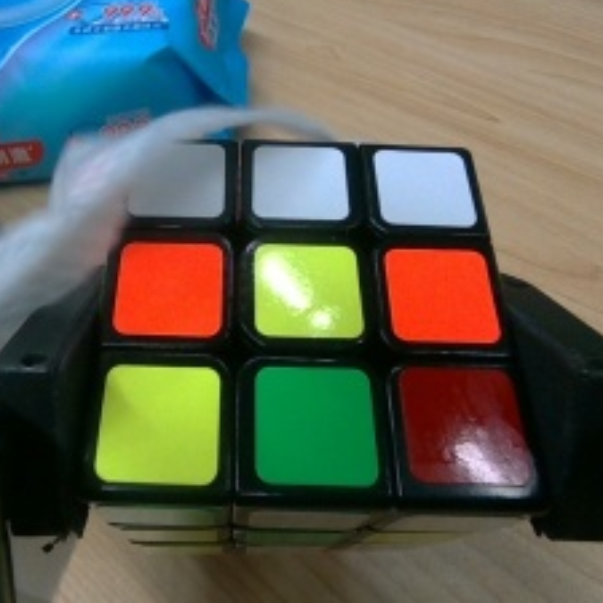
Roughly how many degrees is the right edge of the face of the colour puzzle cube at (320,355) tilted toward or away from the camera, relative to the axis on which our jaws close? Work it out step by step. Normal (right, down, forward): (0.10, -0.47, -0.88)
Line between the fingertips: (0.99, 0.00, 0.13)
Result: 1 degree toward the camera
